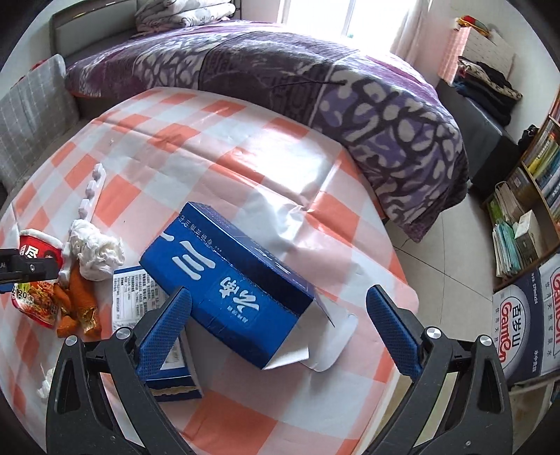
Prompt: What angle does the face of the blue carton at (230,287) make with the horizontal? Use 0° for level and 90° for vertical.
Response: 6 degrees

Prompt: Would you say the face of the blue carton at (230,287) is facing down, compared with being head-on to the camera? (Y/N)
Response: N

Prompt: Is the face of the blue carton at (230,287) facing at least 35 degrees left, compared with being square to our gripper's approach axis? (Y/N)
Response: N

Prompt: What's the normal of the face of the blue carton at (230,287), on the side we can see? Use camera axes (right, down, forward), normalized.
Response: x=0.20, y=-0.44, z=-0.87

